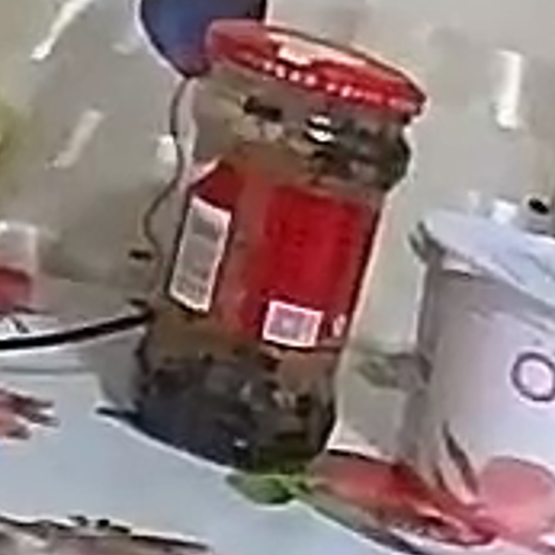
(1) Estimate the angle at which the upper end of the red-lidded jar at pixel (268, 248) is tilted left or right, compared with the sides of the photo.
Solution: 16° right
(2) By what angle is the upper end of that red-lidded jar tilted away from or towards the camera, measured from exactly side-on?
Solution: 13° towards
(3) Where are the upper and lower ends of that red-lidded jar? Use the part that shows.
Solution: (324, 39) and (206, 457)
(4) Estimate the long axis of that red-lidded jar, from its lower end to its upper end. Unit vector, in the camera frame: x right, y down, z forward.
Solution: (0.30, -0.93, -0.23)
